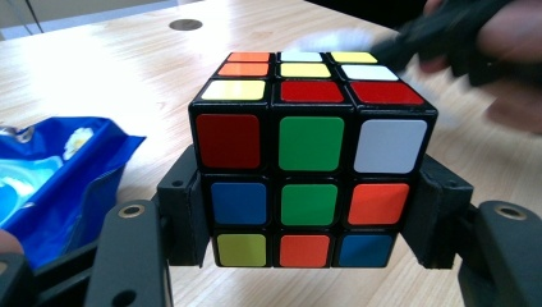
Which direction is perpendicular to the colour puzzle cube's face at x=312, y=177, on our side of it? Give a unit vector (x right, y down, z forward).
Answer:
[-0.04, 0.44, -0.90]
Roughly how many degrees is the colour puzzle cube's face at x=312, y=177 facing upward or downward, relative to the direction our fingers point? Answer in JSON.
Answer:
{"direction": "down", "degrees": 9}
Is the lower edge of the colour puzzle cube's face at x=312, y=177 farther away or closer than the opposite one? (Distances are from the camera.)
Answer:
Farther away
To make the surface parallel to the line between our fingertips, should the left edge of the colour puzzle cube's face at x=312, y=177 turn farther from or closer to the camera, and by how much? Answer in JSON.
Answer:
{"turn": "closer", "degrees": 2}
